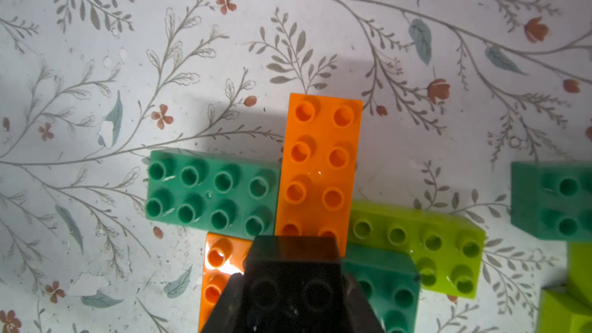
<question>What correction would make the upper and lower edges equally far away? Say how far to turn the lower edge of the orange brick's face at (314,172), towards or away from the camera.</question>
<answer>turn it 8 degrees towards the camera</answer>
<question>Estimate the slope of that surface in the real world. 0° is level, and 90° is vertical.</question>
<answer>5 degrees</answer>
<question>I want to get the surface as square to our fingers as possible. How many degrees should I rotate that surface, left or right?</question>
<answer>turn it 4 degrees right</answer>
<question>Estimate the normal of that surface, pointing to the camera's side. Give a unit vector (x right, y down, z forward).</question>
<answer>(-0.05, 0.11, -0.99)</answer>
